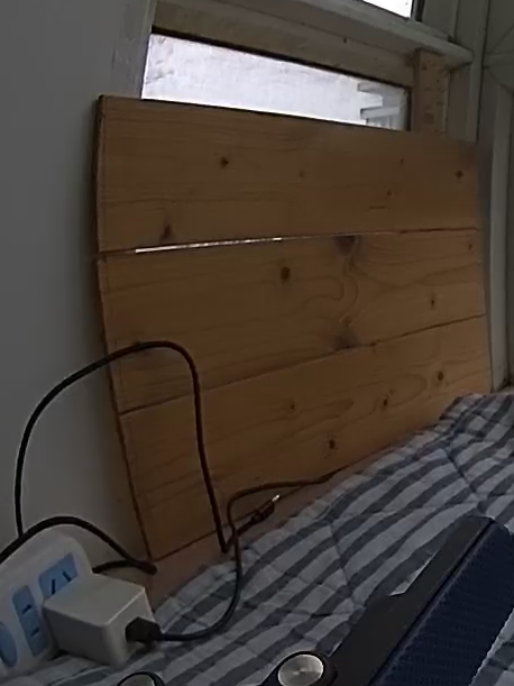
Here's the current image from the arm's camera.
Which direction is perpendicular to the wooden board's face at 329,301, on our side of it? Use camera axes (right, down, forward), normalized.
[0.61, 0.01, -0.79]
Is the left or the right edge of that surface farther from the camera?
The right edge.
